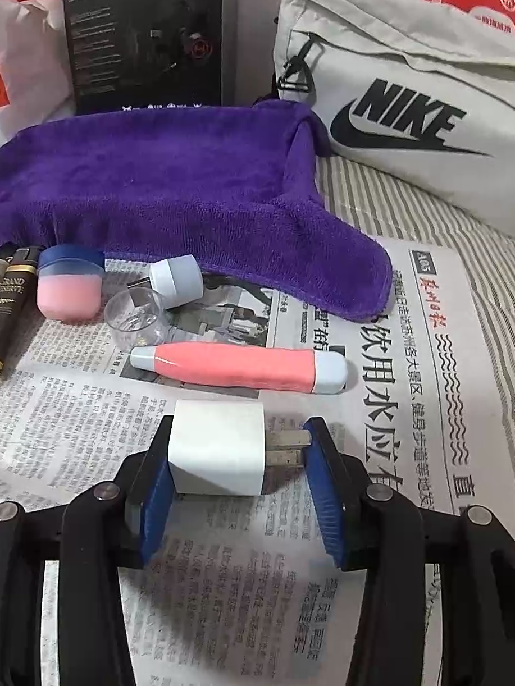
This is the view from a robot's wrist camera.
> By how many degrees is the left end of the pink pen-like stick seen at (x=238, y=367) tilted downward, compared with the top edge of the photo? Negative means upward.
-5
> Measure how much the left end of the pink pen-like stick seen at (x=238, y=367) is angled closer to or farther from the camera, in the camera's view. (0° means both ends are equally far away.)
farther by 4°
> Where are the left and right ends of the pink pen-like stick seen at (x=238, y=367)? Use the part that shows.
(x=129, y=356) and (x=348, y=376)
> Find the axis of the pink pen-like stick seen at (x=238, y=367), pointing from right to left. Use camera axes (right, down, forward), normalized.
x=-1.00, y=-0.09, z=0.02
